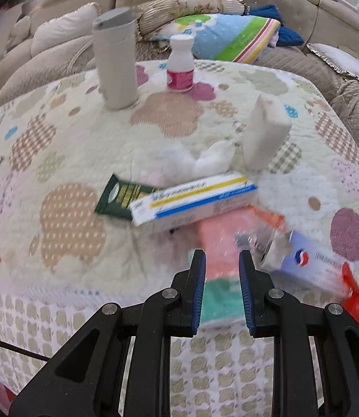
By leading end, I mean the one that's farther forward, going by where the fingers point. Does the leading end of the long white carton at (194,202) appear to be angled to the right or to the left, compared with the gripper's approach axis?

to the right

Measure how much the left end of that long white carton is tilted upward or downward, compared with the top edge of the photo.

17 degrees downward

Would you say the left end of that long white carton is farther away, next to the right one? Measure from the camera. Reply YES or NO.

NO

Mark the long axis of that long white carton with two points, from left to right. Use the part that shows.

(133,221) and (256,184)

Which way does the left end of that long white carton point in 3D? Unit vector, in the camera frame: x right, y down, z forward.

[-0.93, 0.29, -0.24]

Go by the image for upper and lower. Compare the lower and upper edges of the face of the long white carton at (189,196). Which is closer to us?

the lower edge

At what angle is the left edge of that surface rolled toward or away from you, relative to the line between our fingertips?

3 degrees toward me

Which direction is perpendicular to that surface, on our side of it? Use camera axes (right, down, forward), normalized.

[-0.07, -0.77, -0.64]

